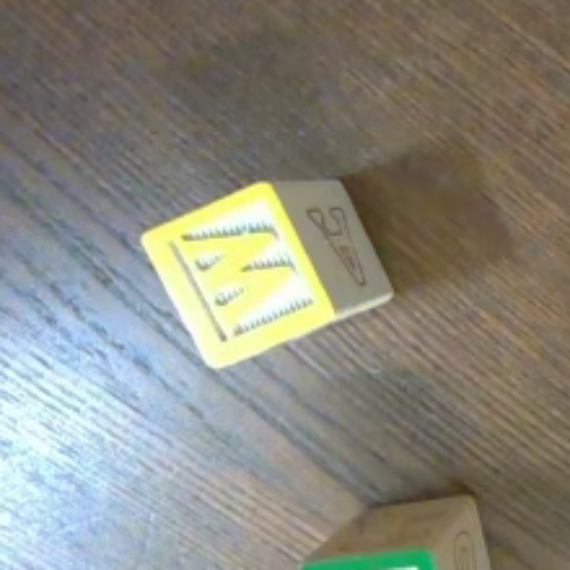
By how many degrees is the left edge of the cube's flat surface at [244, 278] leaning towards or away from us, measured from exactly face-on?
32° away from us
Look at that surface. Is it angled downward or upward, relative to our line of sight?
Downward
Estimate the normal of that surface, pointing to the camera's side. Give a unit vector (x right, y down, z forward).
[-0.49, 0.14, -0.86]
